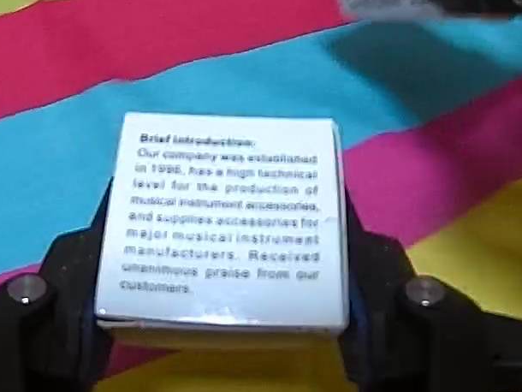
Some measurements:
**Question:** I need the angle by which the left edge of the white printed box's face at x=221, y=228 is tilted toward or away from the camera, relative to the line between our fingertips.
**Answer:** 0 deg

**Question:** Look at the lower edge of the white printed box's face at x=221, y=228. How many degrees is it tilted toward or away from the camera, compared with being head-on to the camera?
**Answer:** toward by 21 deg

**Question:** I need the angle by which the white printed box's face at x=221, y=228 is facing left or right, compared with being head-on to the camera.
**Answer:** right by 1 deg

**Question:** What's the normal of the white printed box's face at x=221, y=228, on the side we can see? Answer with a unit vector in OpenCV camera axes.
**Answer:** [0.07, -0.42, -0.91]

